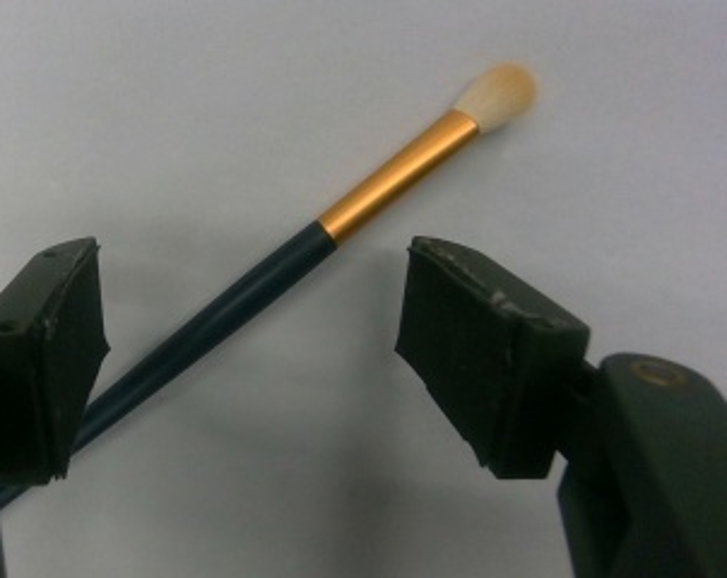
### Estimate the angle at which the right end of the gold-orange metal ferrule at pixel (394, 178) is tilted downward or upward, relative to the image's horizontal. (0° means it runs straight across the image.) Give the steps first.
Ends: right (470, 117); left (327, 231)
Result: 39 degrees upward

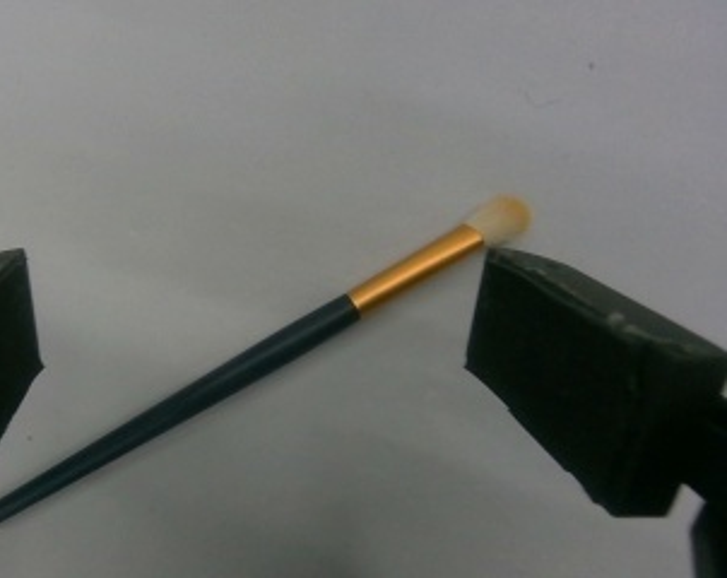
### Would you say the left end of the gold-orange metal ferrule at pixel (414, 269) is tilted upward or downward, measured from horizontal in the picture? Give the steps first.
Ends: left (354, 303); right (478, 231)
Result: downward

